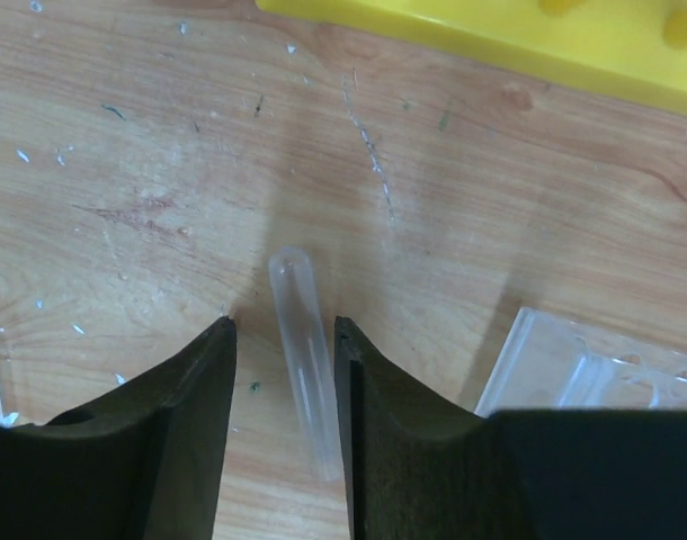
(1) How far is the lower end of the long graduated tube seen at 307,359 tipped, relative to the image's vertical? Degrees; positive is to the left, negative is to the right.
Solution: -11
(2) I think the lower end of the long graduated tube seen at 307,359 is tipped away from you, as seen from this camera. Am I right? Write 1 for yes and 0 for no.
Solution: 1
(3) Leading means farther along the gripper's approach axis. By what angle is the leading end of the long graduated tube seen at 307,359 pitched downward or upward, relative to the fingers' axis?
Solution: 56 deg upward.
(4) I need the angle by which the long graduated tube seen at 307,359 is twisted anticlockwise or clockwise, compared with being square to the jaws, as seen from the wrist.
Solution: 12 deg anticlockwise.
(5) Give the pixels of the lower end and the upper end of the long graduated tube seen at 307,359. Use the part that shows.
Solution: 331,480 and 285,247
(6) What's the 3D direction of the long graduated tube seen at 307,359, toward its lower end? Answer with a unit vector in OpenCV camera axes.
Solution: (0.16, 0.95, 0.28)
